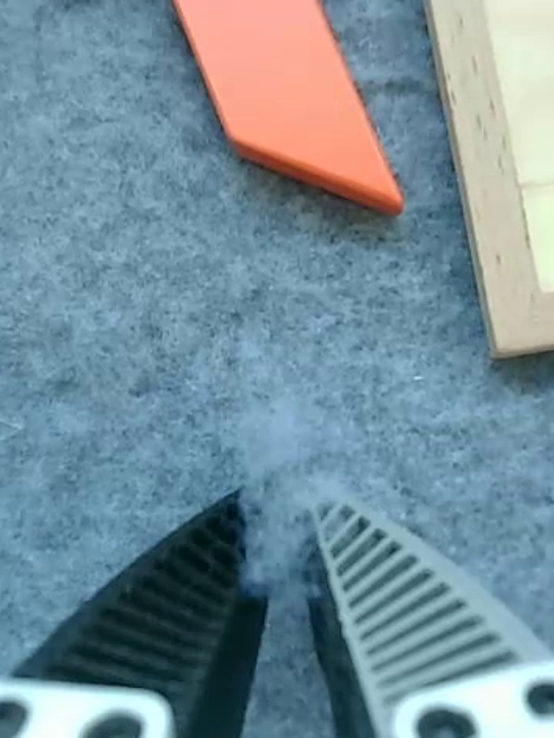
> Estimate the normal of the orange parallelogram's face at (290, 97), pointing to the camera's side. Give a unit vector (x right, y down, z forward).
[-0.16, -0.07, -0.98]
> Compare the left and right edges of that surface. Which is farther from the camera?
left
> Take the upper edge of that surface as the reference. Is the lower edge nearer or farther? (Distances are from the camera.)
nearer
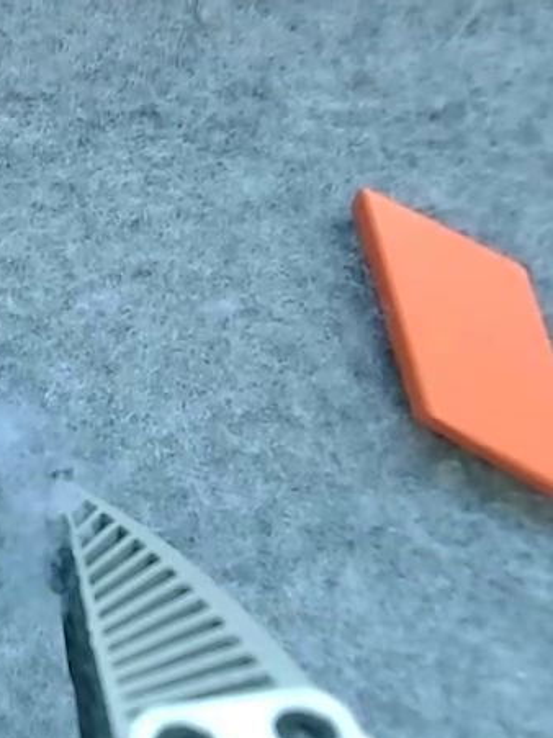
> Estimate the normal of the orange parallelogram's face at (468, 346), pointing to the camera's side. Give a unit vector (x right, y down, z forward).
[0.15, -0.19, -0.97]
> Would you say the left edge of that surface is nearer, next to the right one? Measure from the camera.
yep
